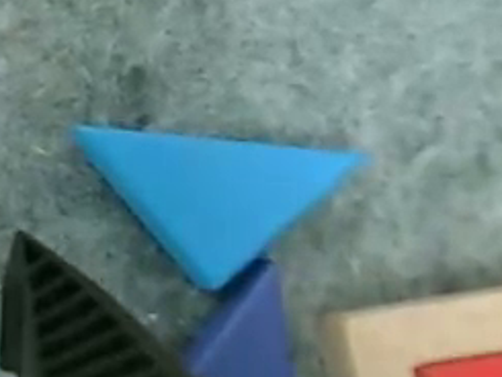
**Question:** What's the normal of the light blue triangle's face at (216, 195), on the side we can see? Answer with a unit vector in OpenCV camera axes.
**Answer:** (0.37, -0.12, -0.92)

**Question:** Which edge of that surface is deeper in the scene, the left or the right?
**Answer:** the right edge

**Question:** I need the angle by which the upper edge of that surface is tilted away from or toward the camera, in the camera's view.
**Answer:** away from the camera by 7°

